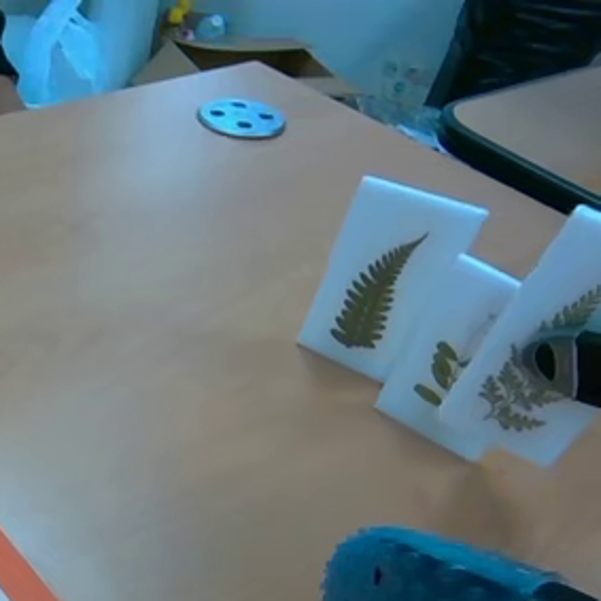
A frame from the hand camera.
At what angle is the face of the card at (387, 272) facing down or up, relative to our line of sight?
19° down

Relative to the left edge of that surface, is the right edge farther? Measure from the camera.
no

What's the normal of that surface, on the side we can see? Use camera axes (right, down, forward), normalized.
(-0.29, 0.34, -0.90)

